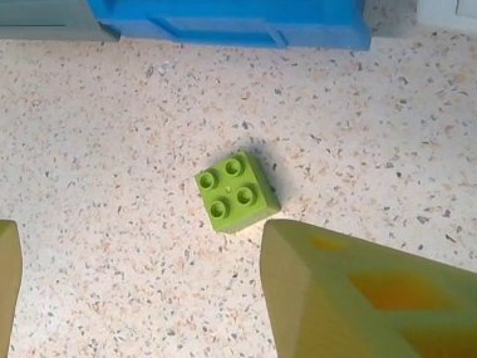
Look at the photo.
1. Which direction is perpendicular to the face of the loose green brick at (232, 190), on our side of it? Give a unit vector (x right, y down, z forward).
x=-0.42, y=-0.17, z=-0.89
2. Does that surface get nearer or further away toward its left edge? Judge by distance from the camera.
further away
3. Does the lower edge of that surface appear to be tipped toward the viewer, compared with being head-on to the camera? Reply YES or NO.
YES
